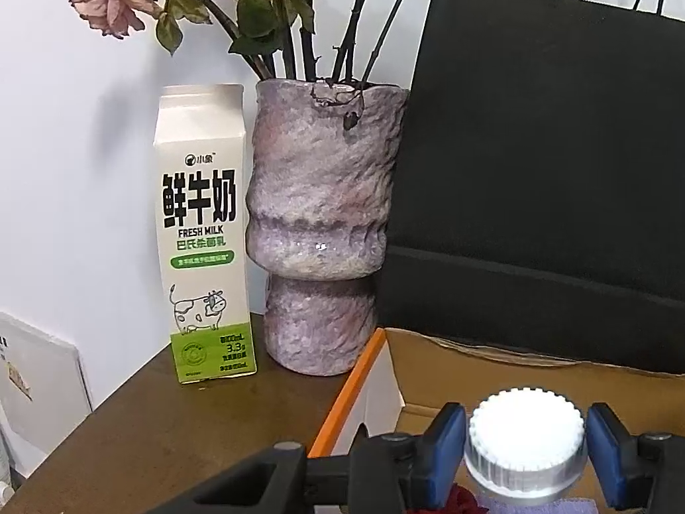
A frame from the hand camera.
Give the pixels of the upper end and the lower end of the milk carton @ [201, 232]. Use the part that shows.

[202, 85] and [218, 379]

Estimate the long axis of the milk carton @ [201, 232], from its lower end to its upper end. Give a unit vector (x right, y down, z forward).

x=0.00, y=-0.95, z=-0.30

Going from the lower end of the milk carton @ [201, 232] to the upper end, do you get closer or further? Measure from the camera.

closer

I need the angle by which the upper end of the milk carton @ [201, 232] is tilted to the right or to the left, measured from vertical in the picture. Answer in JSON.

{"direction": "left", "degrees": 3}

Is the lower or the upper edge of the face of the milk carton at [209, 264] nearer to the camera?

upper

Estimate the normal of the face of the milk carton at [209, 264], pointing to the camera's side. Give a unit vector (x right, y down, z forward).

x=0.28, y=0.32, z=-0.90

